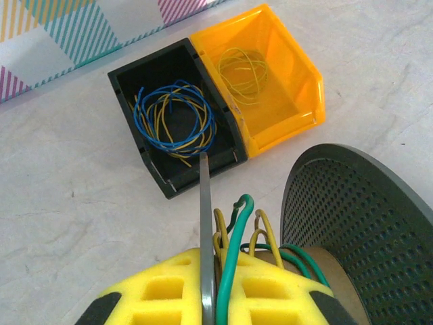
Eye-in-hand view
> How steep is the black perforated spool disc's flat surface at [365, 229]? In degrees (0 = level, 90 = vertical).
83°
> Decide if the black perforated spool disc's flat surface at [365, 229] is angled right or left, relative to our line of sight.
left
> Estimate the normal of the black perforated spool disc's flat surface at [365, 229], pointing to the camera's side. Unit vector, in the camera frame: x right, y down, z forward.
[-1.00, 0.01, -0.07]
